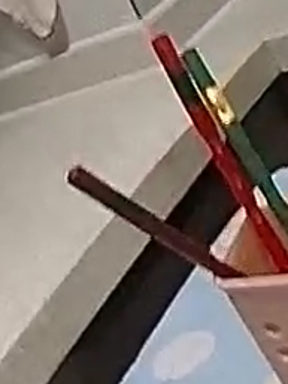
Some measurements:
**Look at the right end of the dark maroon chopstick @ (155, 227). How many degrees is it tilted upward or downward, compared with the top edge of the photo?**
downward by 33°

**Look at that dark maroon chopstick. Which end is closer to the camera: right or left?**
the left end

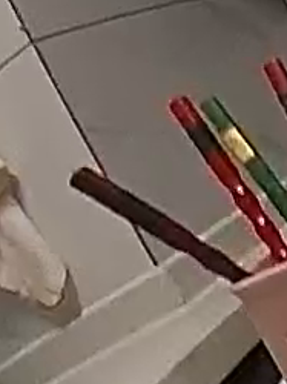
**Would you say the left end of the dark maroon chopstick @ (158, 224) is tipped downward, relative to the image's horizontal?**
no

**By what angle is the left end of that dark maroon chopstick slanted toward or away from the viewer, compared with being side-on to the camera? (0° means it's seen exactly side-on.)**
toward the viewer by 7°

